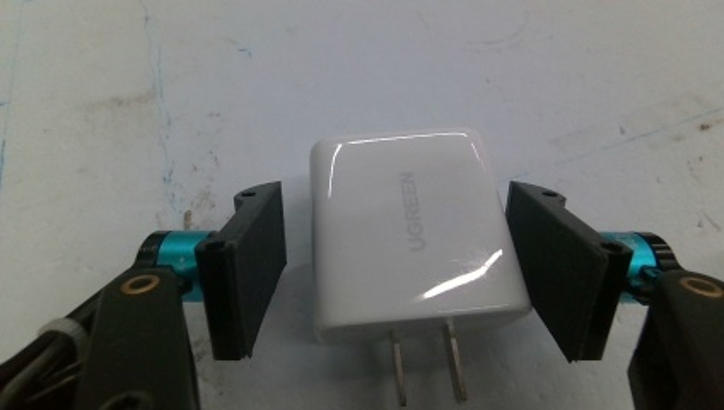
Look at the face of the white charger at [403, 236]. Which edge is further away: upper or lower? upper
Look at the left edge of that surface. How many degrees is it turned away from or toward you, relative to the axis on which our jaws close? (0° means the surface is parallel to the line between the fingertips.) 3° toward
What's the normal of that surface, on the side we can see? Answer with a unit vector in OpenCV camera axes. [0.04, -0.49, -0.87]
